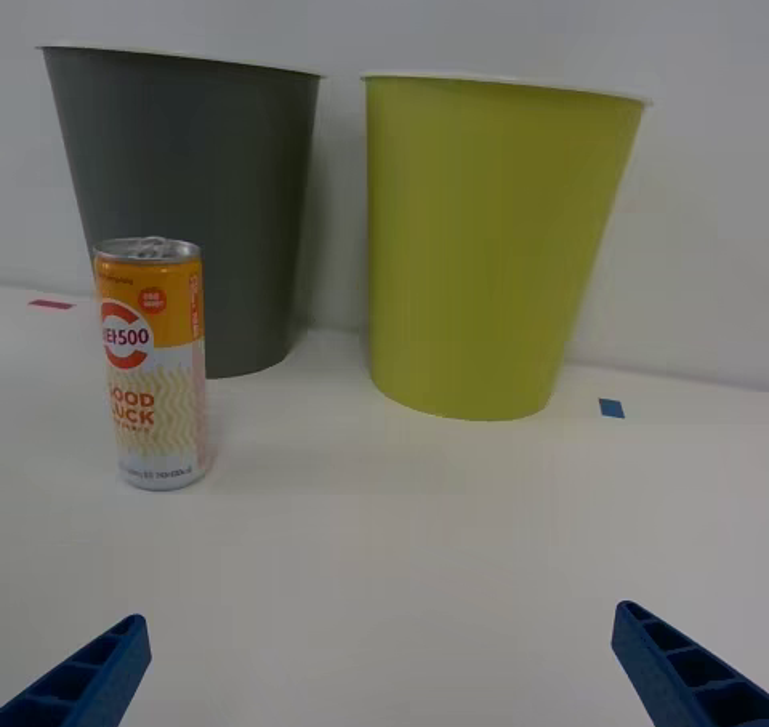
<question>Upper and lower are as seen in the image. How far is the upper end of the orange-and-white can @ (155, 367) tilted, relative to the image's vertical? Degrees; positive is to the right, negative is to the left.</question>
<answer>-4</answer>
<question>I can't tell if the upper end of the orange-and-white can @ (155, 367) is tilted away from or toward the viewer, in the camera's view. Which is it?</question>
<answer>Toward</answer>
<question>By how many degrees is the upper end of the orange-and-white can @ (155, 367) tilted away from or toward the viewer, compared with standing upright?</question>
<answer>0°</answer>
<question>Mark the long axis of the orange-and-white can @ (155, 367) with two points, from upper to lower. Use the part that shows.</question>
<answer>(147, 237) and (164, 490)</answer>
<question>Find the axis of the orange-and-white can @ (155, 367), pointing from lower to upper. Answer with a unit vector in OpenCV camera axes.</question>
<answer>[0.10, -0.93, -0.34]</answer>
